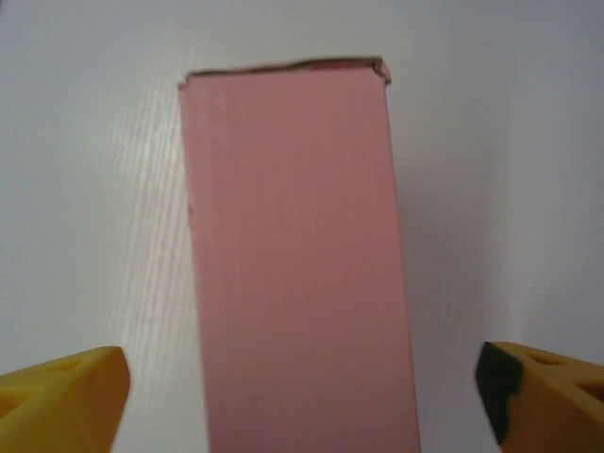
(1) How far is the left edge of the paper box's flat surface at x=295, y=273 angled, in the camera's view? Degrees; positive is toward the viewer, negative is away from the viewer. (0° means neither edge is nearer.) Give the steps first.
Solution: Normal (right, down, forward): (-0.03, -0.03, -1.00)
Result: -3
